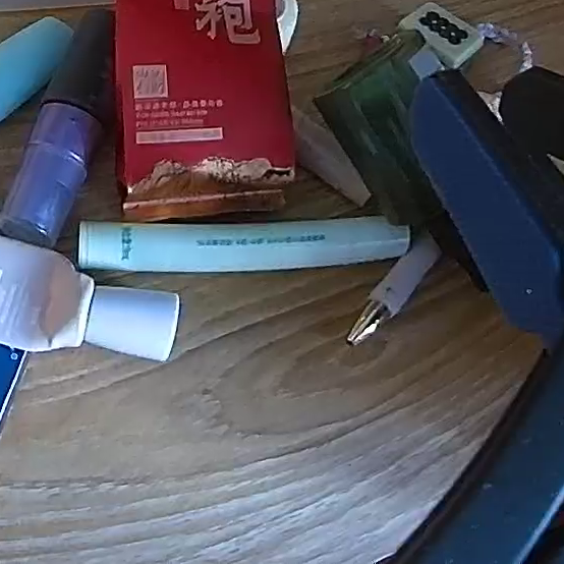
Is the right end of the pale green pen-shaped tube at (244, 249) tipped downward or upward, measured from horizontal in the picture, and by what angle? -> 2 degrees up
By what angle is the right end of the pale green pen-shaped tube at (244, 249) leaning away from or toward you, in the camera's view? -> 14 degrees away
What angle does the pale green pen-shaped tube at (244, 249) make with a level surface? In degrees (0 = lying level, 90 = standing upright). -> 1 degree
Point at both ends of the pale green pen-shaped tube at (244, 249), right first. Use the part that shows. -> (410, 233) and (77, 248)
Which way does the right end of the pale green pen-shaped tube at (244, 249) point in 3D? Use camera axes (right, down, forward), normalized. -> x=0.96, y=-0.05, z=0.29
